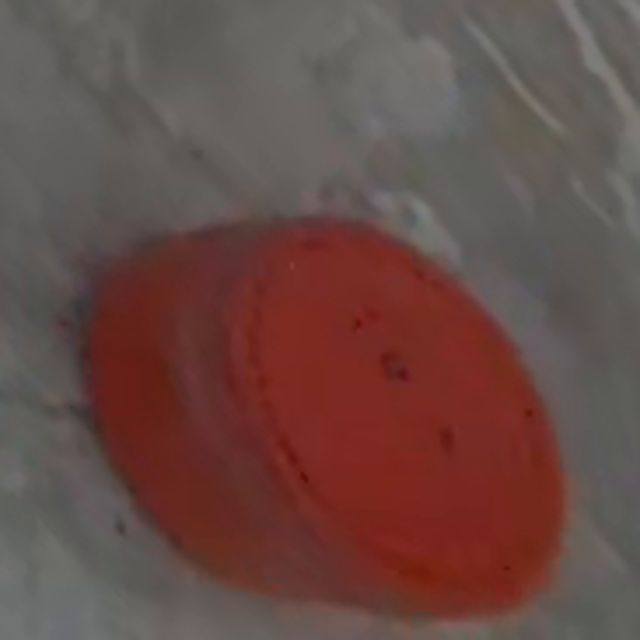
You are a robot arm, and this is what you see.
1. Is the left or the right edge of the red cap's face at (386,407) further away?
Right
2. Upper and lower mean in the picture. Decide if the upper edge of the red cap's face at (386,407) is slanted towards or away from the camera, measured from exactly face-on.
Away
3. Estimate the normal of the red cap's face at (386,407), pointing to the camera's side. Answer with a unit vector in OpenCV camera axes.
(0.47, -0.15, -0.87)
